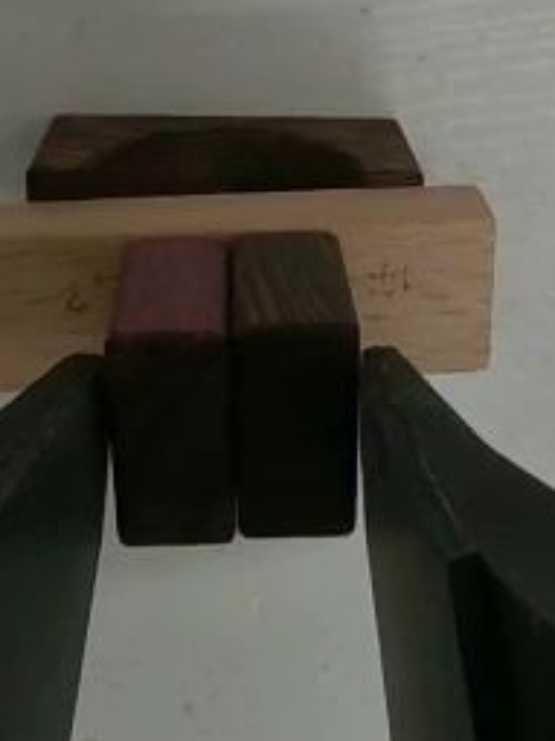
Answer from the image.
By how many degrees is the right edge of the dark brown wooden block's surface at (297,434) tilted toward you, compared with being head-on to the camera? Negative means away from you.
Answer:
-5
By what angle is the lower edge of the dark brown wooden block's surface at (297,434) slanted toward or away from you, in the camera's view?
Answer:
Away by 32°
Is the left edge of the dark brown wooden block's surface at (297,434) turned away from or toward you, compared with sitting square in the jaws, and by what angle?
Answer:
Toward by 3°
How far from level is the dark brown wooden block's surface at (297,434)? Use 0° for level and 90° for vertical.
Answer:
1°
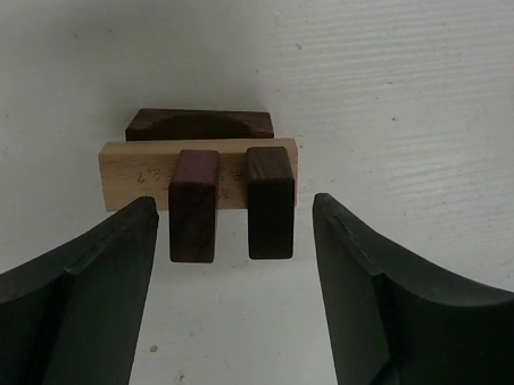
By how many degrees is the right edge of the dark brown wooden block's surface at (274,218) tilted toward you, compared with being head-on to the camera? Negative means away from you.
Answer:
1
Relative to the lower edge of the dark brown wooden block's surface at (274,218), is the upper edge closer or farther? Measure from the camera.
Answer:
Closer
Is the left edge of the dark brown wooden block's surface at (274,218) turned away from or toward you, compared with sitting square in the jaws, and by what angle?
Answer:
Away by 3°
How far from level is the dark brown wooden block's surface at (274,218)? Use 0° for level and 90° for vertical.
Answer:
5°
